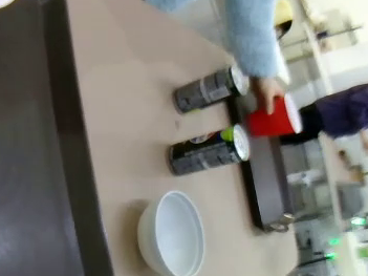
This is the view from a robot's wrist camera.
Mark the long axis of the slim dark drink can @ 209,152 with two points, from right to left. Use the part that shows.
249,141 and 169,163
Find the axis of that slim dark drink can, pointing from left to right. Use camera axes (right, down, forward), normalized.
x=0.85, y=-0.27, z=-0.45
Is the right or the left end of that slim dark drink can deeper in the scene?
The left end
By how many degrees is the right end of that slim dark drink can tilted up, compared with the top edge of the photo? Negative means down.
15
